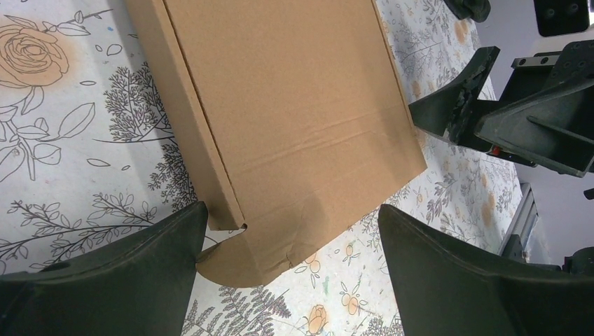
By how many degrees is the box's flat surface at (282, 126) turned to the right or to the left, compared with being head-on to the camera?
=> 40 degrees right
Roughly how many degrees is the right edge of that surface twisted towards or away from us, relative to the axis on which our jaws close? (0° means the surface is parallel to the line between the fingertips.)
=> 41 degrees away
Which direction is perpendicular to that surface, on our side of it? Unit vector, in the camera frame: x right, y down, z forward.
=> [0.65, -0.16, -0.74]
